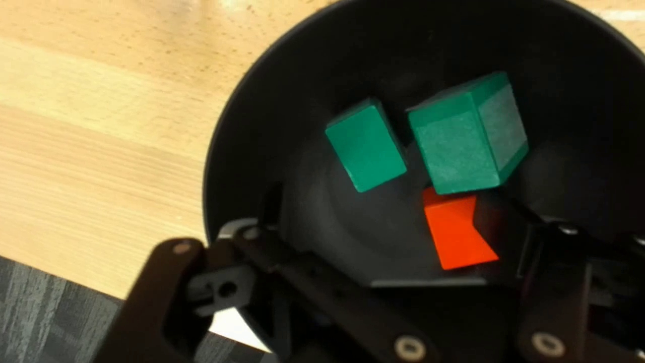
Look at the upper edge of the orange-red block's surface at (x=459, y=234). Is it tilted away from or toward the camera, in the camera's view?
toward
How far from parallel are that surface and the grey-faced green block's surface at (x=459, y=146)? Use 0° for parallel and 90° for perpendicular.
13 degrees
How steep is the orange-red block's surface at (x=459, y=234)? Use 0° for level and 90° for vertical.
6 degrees
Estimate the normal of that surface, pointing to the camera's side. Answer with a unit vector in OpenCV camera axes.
x=-0.34, y=0.31, z=-0.89
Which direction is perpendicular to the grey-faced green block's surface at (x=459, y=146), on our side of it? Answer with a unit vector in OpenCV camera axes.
x=-0.49, y=0.42, z=-0.76
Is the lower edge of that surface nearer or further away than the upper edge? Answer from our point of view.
further away
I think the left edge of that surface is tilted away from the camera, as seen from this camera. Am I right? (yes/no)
yes
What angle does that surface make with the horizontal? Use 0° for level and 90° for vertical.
19 degrees
